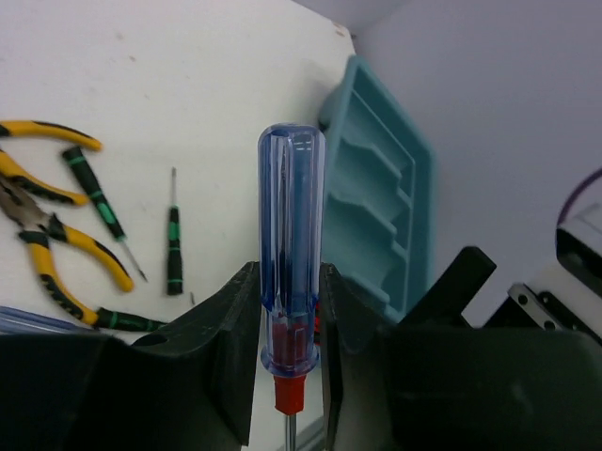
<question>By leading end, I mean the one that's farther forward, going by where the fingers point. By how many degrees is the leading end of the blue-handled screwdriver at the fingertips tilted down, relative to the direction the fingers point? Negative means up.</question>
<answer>-60</answer>
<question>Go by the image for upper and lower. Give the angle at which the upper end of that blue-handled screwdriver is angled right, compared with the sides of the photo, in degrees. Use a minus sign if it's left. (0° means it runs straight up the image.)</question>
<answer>0</answer>
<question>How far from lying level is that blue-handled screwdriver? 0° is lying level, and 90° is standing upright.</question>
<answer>28°.</answer>
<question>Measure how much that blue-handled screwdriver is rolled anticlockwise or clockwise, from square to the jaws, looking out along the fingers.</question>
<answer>Clockwise by 2°.</answer>
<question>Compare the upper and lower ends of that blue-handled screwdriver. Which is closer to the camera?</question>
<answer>The upper end.</answer>
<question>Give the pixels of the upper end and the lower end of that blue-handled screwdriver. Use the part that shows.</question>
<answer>(290, 124) and (288, 449)</answer>
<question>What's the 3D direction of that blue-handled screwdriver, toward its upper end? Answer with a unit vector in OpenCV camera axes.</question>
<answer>(0.02, -0.94, -0.35)</answer>
